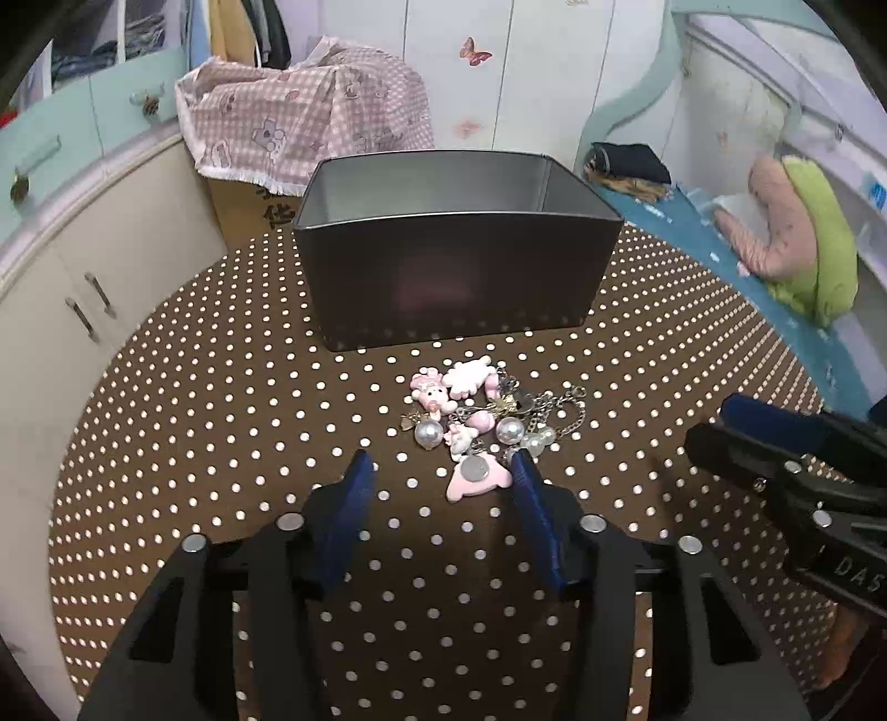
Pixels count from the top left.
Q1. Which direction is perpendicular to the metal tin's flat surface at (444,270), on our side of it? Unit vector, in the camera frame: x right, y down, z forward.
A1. x=0.18, y=0.76, z=-0.62

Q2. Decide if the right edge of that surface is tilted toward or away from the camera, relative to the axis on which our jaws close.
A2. Away from the camera

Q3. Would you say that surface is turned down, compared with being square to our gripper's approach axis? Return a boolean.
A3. True

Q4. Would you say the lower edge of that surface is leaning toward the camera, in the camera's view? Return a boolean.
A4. False

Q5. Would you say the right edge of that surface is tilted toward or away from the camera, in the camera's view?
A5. Away from the camera

